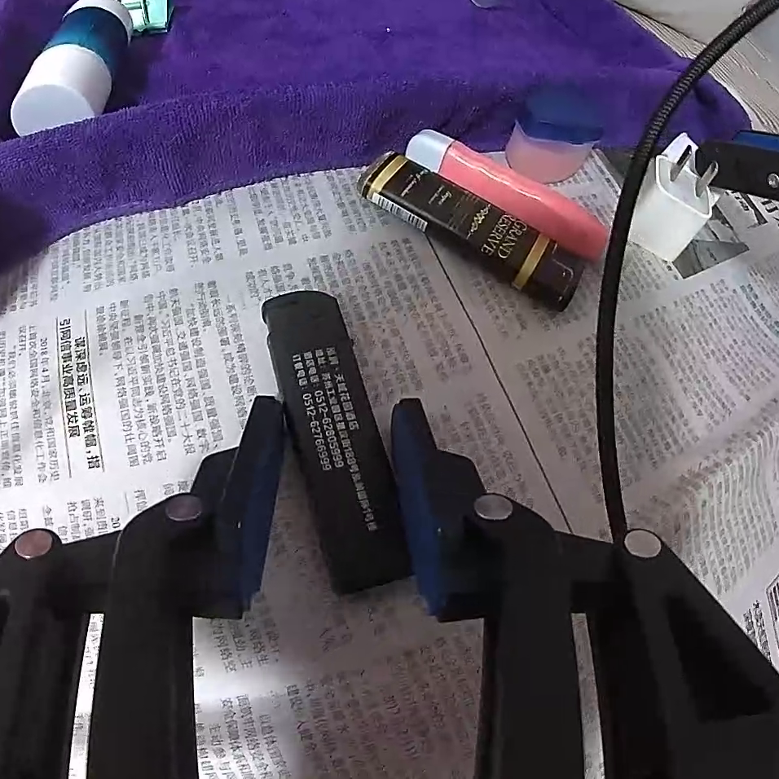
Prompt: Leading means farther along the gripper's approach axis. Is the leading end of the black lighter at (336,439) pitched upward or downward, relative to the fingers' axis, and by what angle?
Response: 41° upward

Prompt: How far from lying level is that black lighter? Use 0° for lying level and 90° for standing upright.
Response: 0°

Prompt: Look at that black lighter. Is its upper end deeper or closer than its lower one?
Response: Deeper

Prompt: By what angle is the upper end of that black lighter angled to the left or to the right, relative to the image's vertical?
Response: 15° to the left

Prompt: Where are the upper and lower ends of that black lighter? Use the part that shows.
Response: (297,290) and (377,587)

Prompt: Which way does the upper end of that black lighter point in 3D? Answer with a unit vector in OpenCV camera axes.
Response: (-0.29, -0.90, 0.33)

